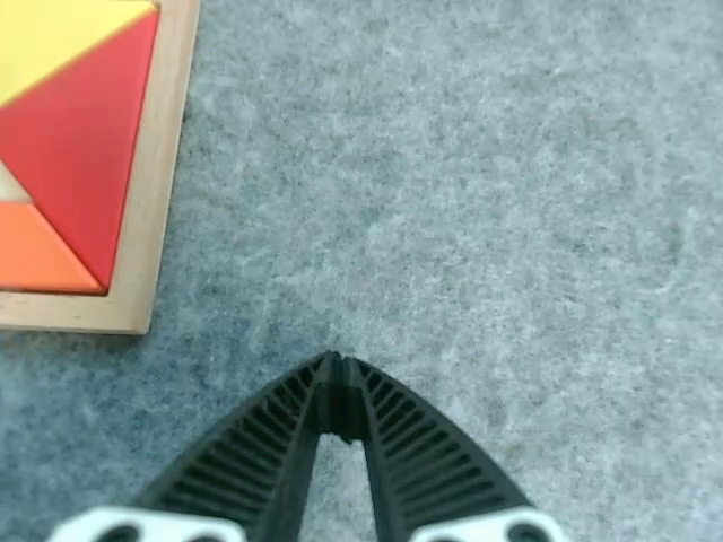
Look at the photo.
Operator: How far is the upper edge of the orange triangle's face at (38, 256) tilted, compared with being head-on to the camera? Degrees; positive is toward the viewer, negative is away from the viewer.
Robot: -19
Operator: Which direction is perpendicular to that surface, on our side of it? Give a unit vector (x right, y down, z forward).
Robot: (0.02, -0.26, -0.97)
